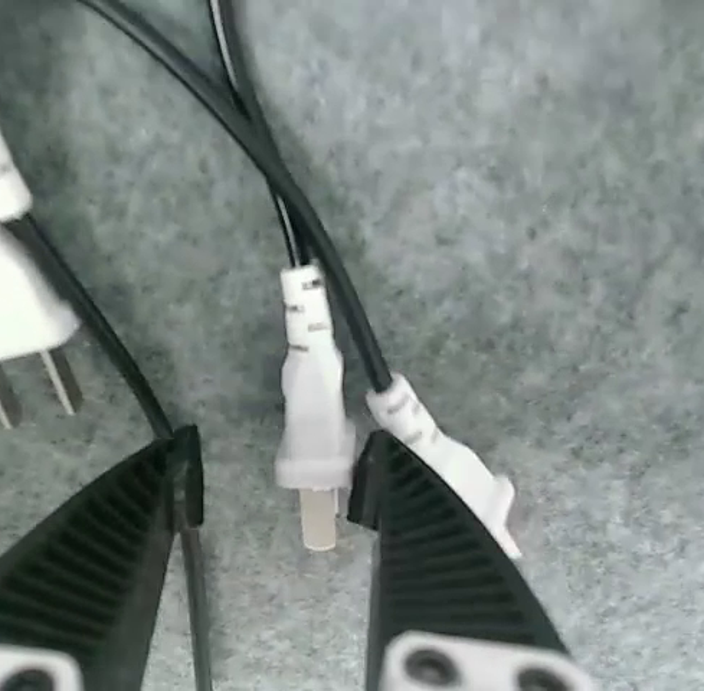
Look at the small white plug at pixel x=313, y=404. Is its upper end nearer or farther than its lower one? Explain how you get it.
Ends: upper x=307, y=265; lower x=319, y=550
Axis, lower to upper (right, down, forward): x=-0.03, y=-0.98, z=-0.19
Result: Nearer.

